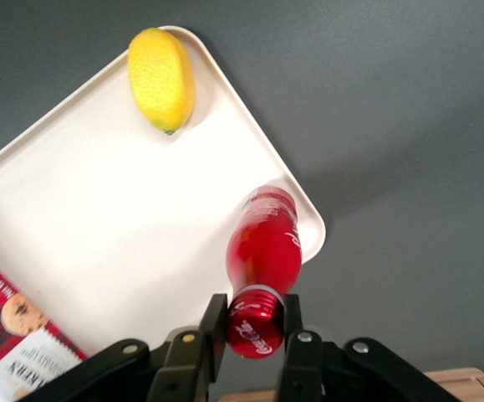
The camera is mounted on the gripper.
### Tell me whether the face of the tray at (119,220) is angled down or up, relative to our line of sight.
Down

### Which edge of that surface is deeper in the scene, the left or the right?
Left

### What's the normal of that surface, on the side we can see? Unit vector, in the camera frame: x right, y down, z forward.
x=-0.08, y=0.25, z=-0.96

